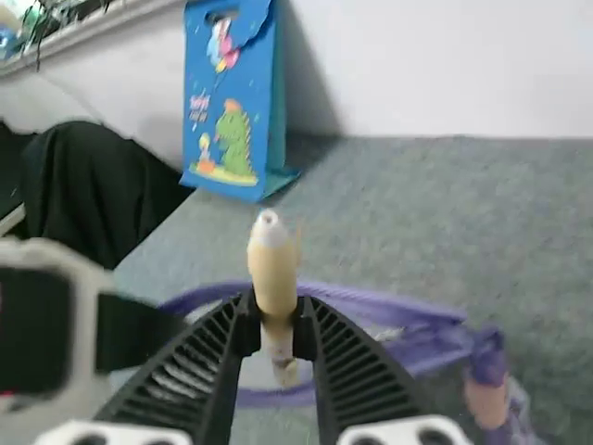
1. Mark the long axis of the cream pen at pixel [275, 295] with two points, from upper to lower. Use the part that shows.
[267, 209] and [284, 386]
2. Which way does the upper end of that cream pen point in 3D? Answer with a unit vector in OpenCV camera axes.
[-0.03, -0.73, -0.68]
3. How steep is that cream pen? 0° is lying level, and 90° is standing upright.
67°
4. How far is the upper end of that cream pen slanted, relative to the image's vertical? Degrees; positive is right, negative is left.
-6
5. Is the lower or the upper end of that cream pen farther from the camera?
The lower end
